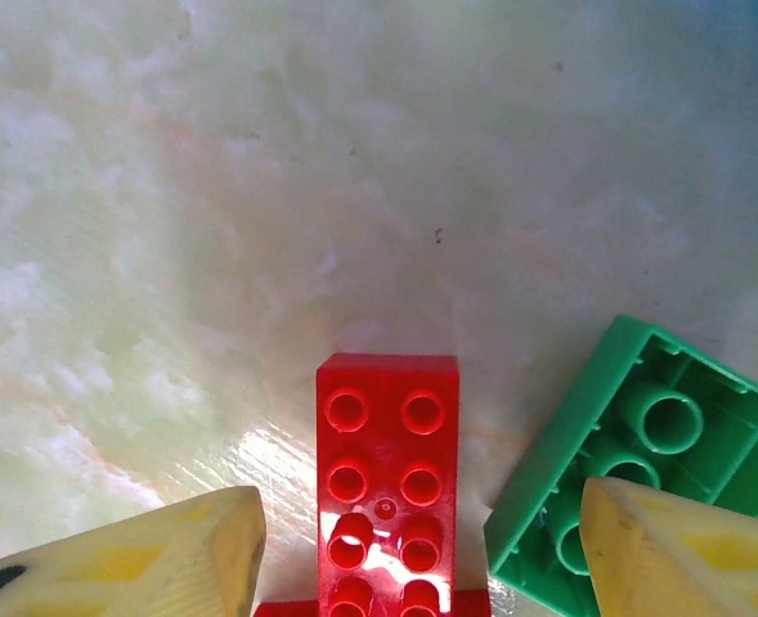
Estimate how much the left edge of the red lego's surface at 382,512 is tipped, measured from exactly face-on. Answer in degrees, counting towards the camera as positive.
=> -6
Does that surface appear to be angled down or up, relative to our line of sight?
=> Down.
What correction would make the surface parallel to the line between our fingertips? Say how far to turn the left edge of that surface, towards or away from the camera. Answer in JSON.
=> {"turn": "towards", "degrees": 1}
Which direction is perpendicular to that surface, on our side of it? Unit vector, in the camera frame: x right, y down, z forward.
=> [-0.10, 0.10, -0.99]
